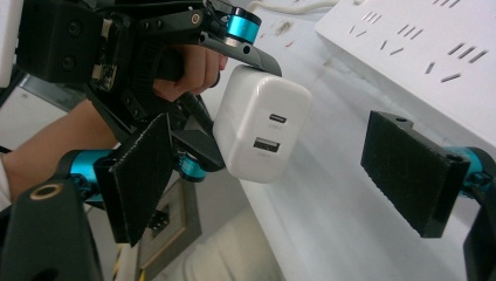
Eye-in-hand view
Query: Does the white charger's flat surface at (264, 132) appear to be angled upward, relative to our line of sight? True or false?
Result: False.
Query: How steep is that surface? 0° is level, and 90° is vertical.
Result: 76°.
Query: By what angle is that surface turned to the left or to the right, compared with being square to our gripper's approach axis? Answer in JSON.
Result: {"direction": "right", "degrees": 7}
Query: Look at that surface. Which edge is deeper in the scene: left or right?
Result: The right edge.
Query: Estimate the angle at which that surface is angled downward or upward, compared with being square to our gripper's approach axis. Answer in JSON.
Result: {"direction": "down", "degrees": 2}
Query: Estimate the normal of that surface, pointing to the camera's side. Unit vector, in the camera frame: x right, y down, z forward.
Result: x=0.14, y=0.33, z=-0.93
